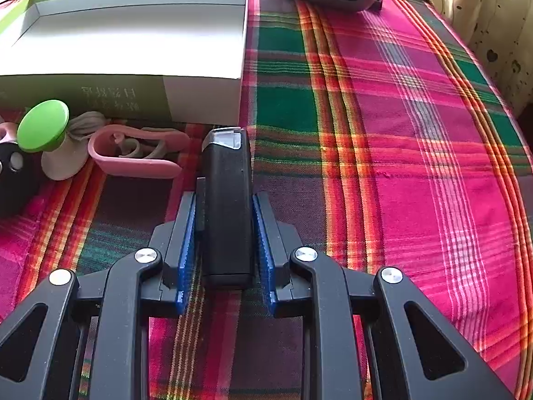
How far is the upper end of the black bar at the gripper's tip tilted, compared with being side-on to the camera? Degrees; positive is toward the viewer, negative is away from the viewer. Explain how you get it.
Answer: Ends: upper (224, 127); lower (230, 288)
Axis, lower to upper (right, down, forward): x=-0.09, y=-0.95, z=0.31
Result: -18
